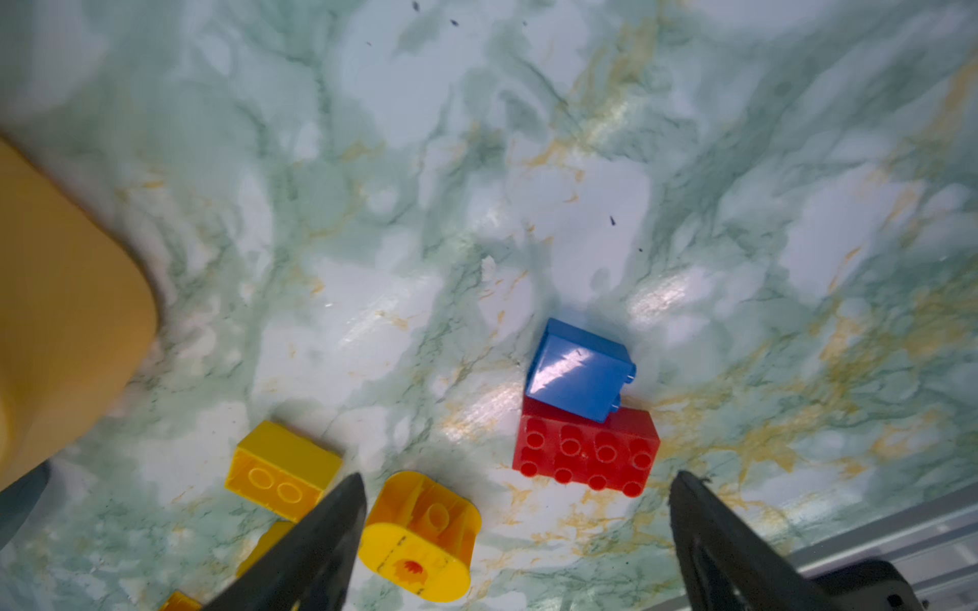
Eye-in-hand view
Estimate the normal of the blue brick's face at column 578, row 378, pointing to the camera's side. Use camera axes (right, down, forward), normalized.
[-0.15, 0.34, -0.93]
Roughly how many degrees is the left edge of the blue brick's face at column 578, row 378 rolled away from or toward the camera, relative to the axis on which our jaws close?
away by 5°
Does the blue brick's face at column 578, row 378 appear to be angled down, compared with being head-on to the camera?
yes
